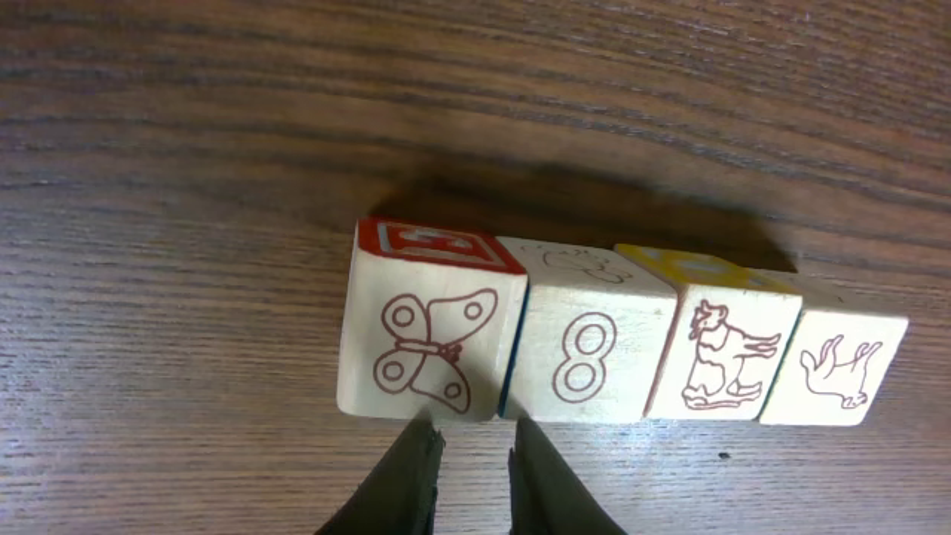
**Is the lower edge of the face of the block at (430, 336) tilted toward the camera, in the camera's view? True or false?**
false

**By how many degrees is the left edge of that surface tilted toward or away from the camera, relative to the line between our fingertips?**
12 degrees toward

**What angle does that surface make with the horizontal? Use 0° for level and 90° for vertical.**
1 degree

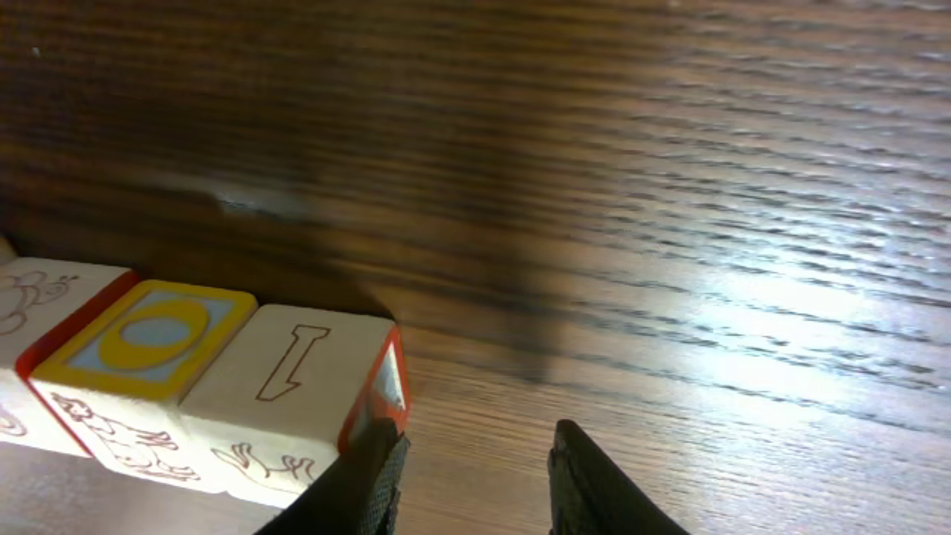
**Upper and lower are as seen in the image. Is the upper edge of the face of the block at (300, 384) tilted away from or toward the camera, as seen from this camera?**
away

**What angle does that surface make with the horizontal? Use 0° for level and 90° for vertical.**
88 degrees

